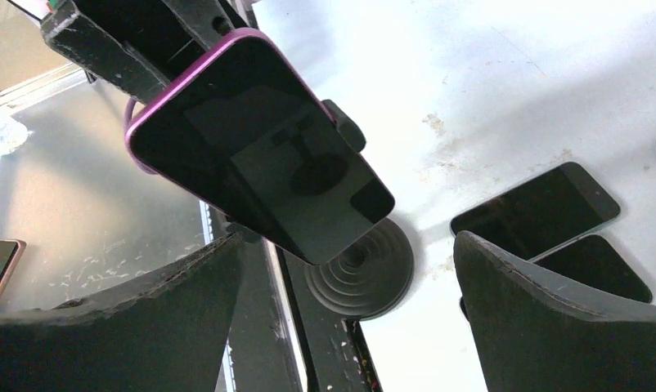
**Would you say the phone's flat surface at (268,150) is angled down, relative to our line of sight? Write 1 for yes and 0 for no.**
1

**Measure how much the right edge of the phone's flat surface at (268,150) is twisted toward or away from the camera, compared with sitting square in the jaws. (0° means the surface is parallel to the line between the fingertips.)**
away from the camera by 25°

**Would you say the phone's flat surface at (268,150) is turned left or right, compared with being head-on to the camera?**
right

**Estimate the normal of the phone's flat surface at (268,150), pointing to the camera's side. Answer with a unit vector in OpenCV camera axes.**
(0.39, 0.62, -0.68)

